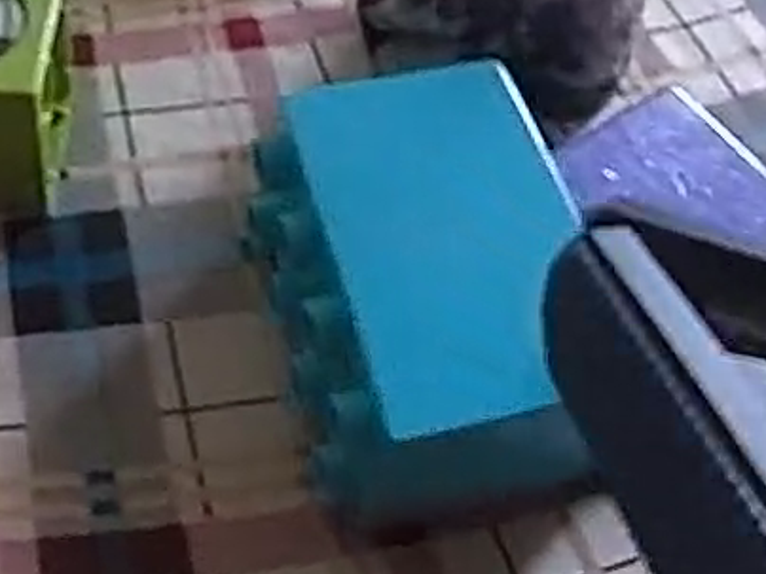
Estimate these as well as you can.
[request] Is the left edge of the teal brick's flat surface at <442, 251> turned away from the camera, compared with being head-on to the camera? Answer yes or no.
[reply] No.
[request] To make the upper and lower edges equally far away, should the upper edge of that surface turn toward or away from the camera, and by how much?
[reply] Turn it toward the camera by 37°.
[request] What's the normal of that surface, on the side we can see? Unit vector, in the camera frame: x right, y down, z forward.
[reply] [0.12, -0.57, -0.81]
